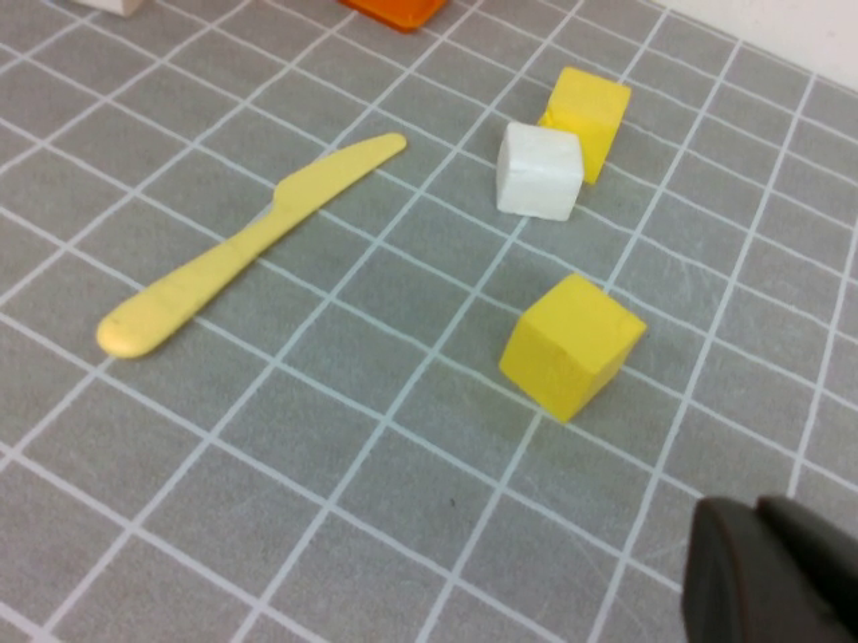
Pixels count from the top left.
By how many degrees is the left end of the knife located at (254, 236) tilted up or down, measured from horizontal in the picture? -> 39 degrees down
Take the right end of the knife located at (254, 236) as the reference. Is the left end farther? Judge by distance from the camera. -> no
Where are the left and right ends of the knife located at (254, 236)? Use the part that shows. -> (107, 353) and (394, 123)
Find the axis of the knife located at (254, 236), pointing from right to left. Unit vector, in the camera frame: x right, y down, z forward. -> (-0.51, 0.58, -0.64)
